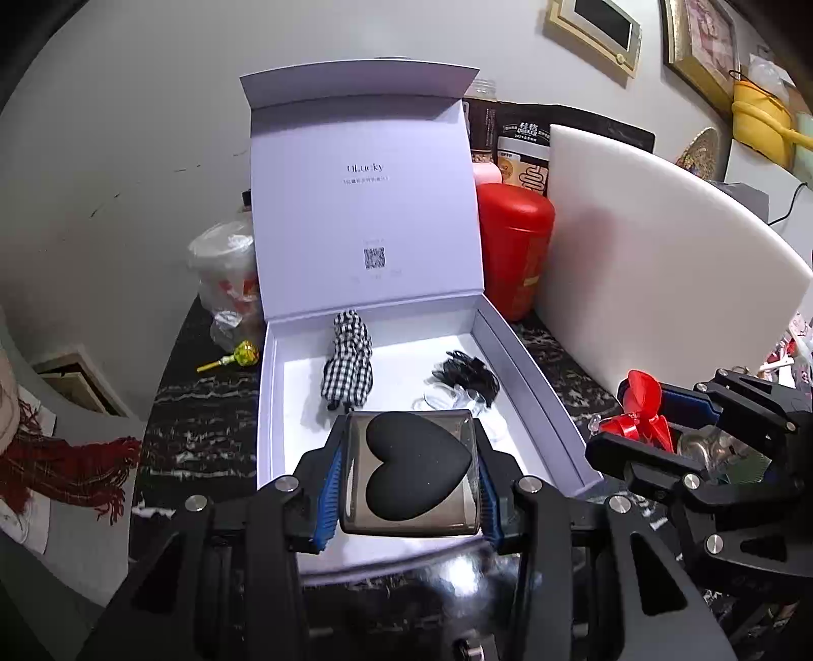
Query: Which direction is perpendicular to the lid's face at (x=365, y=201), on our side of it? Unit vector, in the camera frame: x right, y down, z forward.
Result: x=0.22, y=0.19, z=-0.96
